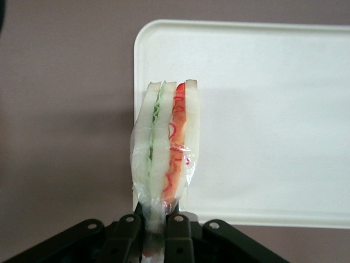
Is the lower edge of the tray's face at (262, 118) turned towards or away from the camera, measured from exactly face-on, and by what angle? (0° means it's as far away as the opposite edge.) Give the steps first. Normal (right, down, forward): [-0.01, 0.20, -0.98]
Result: 9 deg away from the camera
